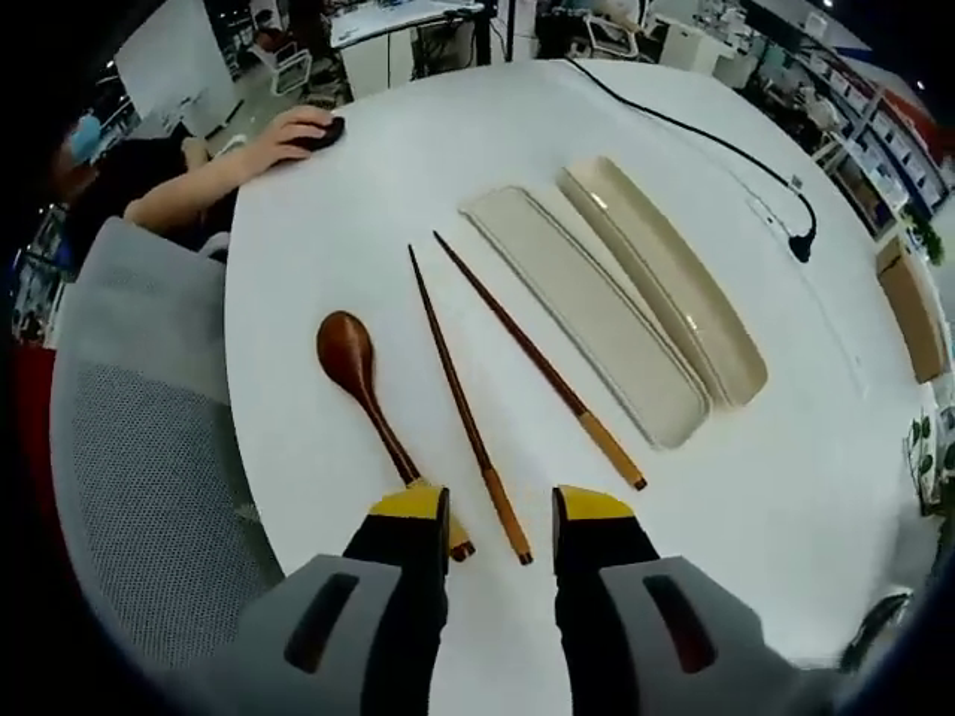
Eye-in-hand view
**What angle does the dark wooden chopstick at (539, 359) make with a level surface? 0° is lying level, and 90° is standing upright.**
0 deg

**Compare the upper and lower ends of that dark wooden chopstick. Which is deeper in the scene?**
the upper end

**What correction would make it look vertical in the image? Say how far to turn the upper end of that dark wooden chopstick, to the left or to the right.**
turn it to the right by 39 deg

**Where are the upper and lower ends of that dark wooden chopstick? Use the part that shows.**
(432, 232) and (641, 489)

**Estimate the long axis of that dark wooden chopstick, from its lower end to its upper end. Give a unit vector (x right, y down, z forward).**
(-0.57, -0.76, 0.31)

